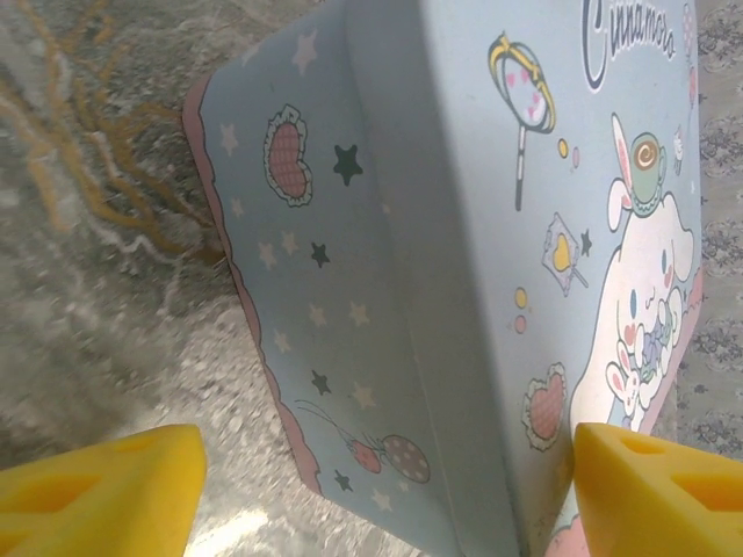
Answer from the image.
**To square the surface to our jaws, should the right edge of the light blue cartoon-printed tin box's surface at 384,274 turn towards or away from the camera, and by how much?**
turn it away from the camera by 42°

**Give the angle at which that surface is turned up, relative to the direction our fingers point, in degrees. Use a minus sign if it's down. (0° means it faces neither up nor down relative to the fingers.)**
-3

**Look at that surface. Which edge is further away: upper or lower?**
lower

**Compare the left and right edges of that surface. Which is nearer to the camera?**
right

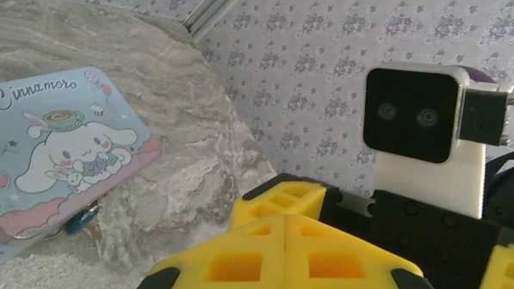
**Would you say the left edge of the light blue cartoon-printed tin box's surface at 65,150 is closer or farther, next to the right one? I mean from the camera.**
closer

